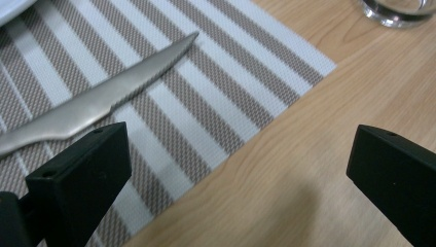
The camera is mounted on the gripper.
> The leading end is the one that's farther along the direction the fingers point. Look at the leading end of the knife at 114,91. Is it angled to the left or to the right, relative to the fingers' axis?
right
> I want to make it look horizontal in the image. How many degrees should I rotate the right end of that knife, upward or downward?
turn it down by 31 degrees
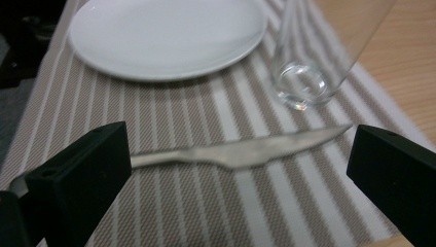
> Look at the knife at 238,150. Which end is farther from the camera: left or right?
right
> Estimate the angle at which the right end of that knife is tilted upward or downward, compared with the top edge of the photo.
up by 7 degrees
